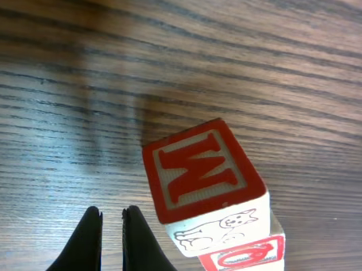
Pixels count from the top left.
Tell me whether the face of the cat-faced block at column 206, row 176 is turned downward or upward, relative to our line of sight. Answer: Upward.
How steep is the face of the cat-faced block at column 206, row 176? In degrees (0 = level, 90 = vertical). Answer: 89°.
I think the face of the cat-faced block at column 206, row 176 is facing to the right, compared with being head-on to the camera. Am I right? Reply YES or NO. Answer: NO
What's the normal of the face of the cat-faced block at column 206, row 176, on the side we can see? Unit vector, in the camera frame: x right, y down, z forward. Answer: x=-0.23, y=-0.62, z=-0.75
